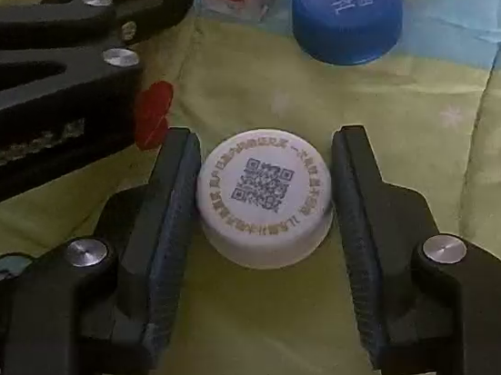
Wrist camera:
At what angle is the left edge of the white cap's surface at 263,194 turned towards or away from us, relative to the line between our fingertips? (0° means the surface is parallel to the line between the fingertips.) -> 0 deg
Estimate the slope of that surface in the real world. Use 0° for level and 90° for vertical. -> 7 deg
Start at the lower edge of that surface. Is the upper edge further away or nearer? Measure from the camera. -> further away
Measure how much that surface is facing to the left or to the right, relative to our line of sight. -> to the left by 1 deg
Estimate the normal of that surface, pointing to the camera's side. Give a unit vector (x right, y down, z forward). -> (-0.03, -0.41, -0.91)
